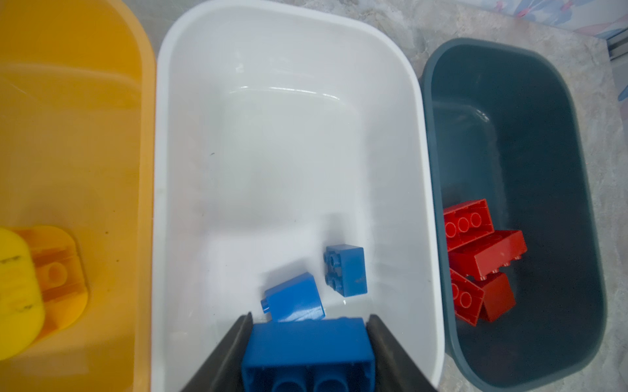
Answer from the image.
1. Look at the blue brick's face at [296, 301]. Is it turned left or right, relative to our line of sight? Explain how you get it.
Normal (right, down, forward): (0.27, -0.14, -0.95)
Result: right
